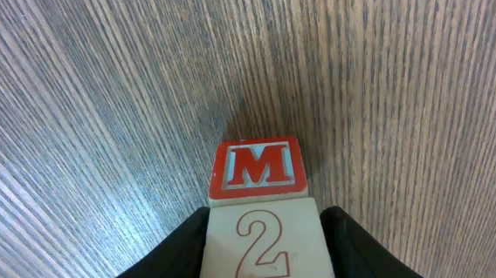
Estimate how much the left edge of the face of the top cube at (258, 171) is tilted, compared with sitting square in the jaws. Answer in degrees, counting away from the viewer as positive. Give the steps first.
Normal (right, down, forward): [-0.09, -0.75, -0.65]
Line between the fingertips: [1.00, 0.01, -0.09]
Result: 3

